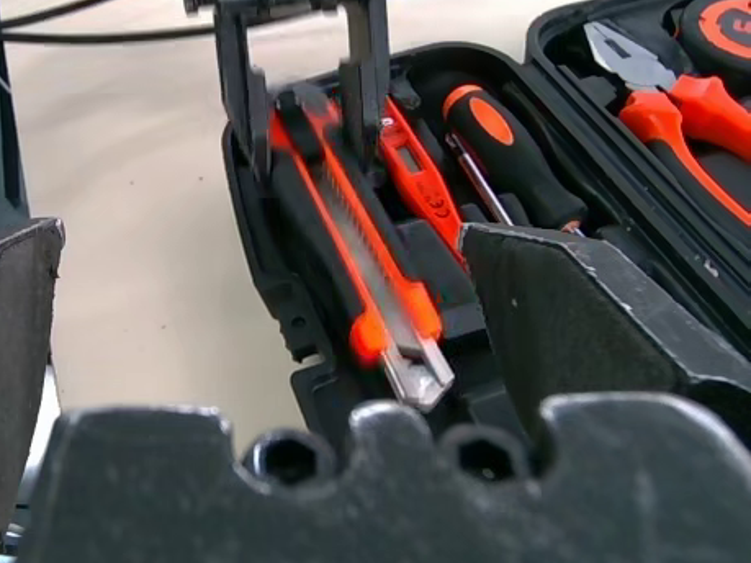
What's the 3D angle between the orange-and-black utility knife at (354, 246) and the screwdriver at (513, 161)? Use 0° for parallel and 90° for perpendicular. 3°
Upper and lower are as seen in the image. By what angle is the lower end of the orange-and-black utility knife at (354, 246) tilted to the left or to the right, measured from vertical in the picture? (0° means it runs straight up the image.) to the right by 26°
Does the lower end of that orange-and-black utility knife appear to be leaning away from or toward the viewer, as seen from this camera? toward the viewer
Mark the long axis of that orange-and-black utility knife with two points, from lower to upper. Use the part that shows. (434, 407) and (279, 94)
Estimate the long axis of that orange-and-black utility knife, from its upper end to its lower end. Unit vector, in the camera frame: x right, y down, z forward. [0.39, 0.81, -0.44]
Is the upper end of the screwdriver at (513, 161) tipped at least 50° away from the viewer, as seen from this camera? no
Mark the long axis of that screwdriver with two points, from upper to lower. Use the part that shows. (452, 91) and (576, 235)
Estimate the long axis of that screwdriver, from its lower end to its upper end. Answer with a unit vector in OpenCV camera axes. [-0.43, -0.78, 0.45]
